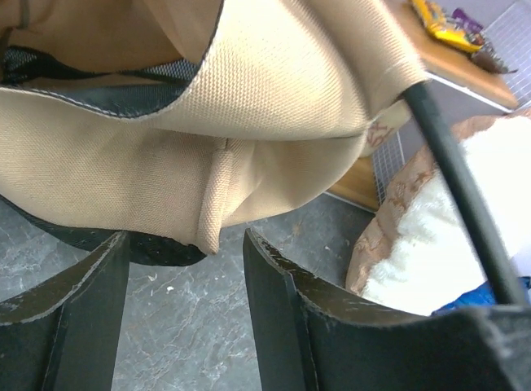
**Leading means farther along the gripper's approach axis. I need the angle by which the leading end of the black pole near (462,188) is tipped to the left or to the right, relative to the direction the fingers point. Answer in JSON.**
{"direction": "left", "degrees": 24}

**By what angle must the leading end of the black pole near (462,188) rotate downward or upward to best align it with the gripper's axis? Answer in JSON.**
{"turn": "down", "degrees": 34}

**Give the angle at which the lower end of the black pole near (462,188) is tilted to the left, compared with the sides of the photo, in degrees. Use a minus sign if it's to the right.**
-25

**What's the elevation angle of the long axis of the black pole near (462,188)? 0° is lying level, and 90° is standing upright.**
18 degrees

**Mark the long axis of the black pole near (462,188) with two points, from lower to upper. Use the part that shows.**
(517,306) and (415,84)

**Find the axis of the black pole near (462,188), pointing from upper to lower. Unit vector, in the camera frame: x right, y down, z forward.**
x=0.37, y=0.93, z=-0.02

